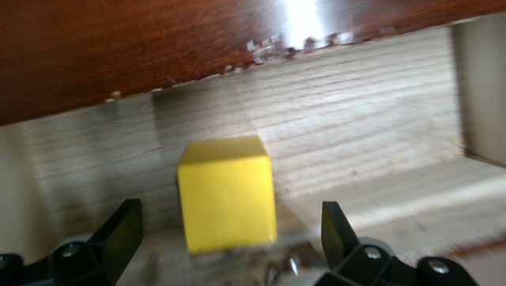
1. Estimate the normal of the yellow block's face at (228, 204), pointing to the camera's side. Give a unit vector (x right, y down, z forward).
x=0.05, y=0.20, z=-0.98
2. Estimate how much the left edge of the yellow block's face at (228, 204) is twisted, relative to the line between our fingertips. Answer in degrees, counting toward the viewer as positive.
3
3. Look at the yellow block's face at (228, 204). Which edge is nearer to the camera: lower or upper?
upper
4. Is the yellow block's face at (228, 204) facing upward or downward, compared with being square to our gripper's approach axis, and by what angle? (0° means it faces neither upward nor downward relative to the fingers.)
up by 4 degrees
